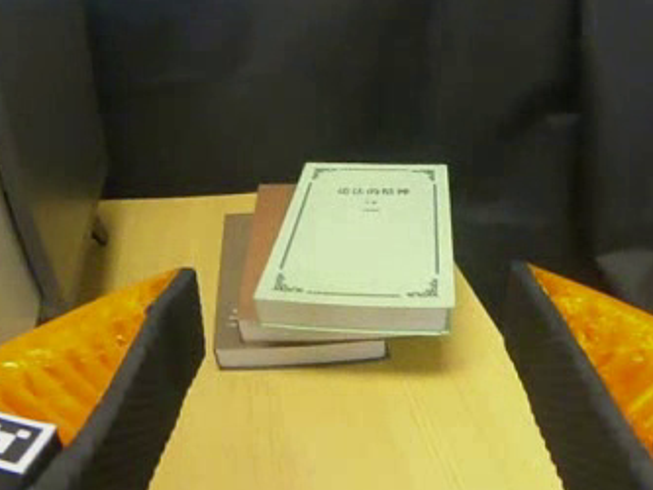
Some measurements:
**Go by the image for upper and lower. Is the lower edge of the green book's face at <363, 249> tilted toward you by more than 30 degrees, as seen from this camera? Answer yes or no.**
Yes.

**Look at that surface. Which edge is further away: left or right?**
Left.

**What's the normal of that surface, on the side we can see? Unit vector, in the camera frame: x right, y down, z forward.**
x=-0.18, y=-0.71, z=-0.68

